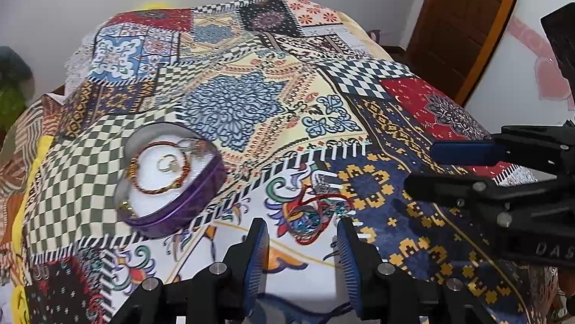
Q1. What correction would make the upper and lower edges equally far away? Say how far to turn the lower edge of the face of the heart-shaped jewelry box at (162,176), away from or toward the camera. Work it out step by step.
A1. Normal (right, down, forward): (0.02, -0.59, -0.81)
Result: turn it away from the camera by 36°

